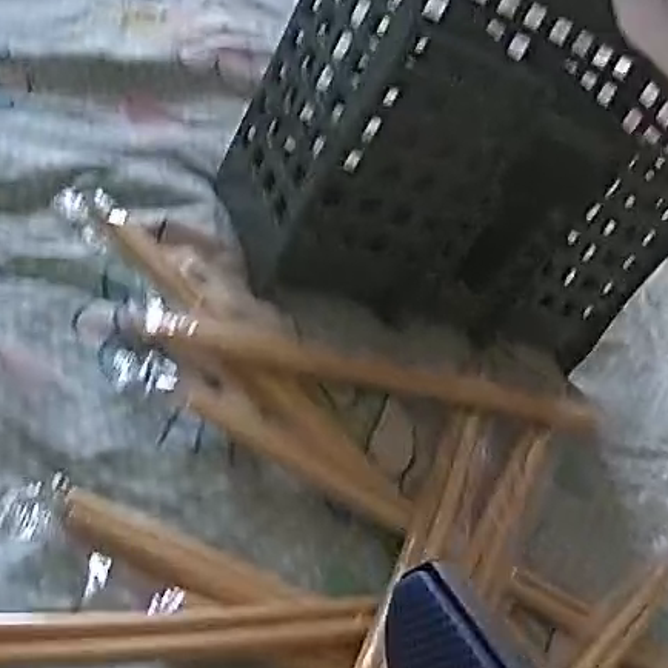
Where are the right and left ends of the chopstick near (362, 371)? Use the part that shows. (597, 421) and (122, 322)
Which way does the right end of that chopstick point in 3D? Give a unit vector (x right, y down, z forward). [0.83, 0.18, 0.52]
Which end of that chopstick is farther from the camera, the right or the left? The right end.
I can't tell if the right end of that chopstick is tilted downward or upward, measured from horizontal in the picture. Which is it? Downward.
